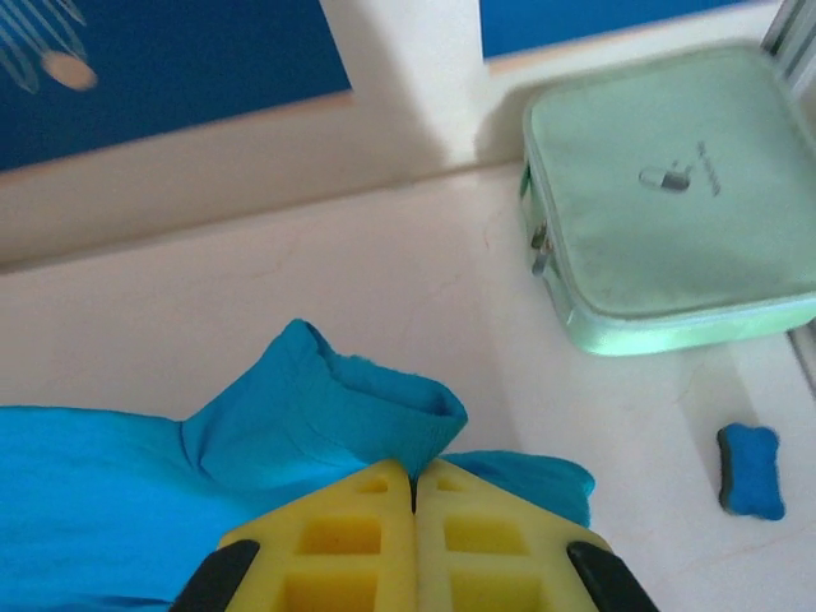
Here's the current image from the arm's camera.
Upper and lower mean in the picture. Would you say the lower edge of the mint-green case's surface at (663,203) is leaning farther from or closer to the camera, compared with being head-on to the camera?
closer to the camera
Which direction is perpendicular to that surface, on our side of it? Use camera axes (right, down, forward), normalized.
[-0.19, -0.39, -0.90]
